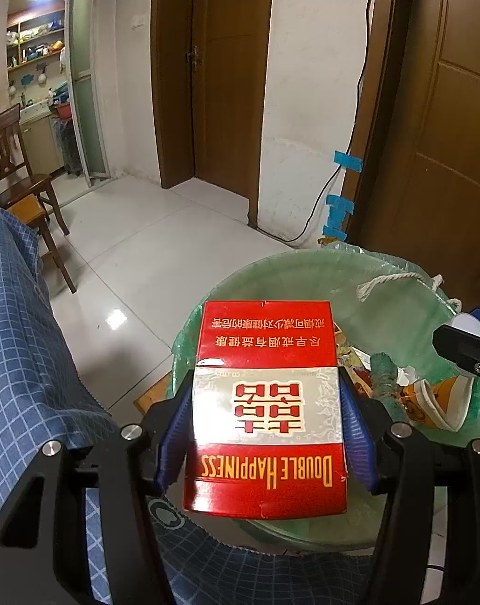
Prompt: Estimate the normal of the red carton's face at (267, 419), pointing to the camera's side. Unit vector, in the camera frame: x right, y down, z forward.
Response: [-0.08, -0.61, -0.79]

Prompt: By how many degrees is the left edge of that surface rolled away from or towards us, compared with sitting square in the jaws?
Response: away by 1°

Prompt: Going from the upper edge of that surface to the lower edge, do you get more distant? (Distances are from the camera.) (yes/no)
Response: no

